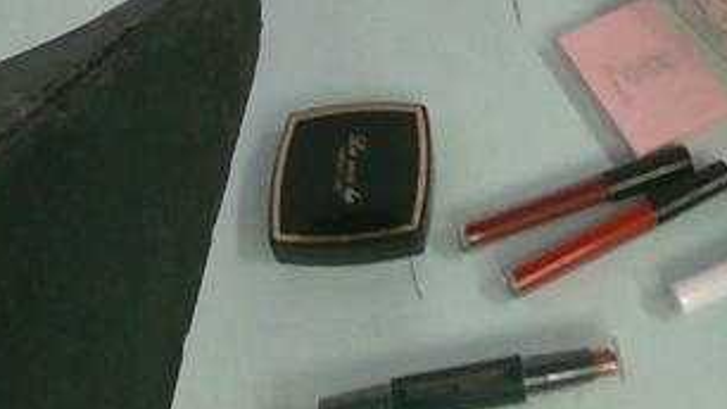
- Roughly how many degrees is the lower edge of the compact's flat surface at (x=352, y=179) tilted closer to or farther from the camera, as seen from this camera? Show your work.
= Normal (right, down, forward): (-0.16, -0.47, -0.87)
Result: 30 degrees closer to the camera
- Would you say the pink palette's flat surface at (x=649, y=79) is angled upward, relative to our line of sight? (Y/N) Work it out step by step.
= Normal (right, down, forward): (-0.18, -0.46, -0.87)
Result: Y
